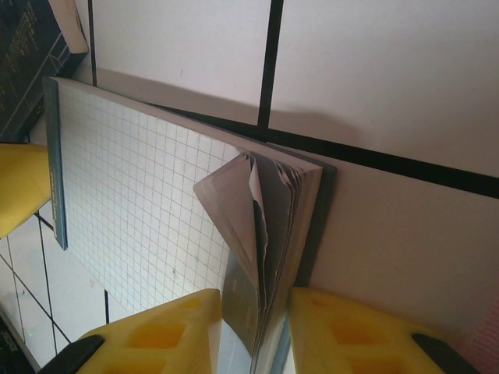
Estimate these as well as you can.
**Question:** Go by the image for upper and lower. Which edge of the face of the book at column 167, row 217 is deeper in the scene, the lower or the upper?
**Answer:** lower

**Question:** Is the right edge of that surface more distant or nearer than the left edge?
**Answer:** nearer

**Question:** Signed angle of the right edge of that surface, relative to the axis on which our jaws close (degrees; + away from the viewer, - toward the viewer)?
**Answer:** -38

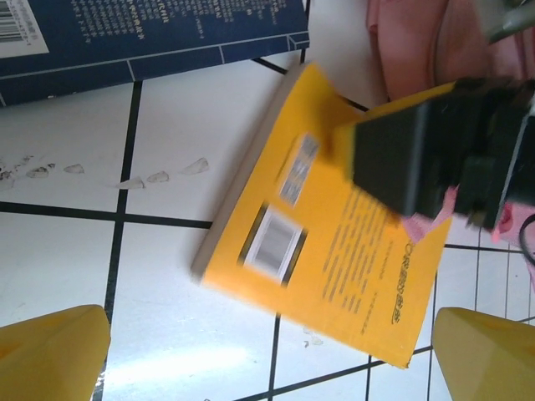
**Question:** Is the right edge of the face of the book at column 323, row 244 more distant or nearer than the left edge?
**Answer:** more distant

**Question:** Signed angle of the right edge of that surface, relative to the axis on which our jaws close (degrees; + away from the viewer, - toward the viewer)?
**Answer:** 35

